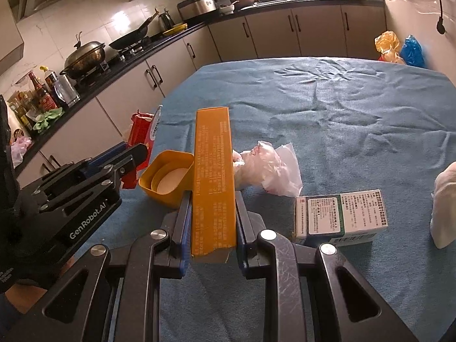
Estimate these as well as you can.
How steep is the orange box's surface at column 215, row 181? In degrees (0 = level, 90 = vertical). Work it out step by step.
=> Normal (right, down, forward): x=-0.06, y=-0.52, z=-0.85
Up: x=-0.27, y=-0.63, z=-0.72
Result: 15°
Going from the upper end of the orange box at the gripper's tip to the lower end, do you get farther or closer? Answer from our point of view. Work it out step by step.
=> Ends: lower column 215, row 262; upper column 212, row 106
Axis, upper to lower (right, down, forward): x=0.05, y=0.85, z=-0.52
Result: closer
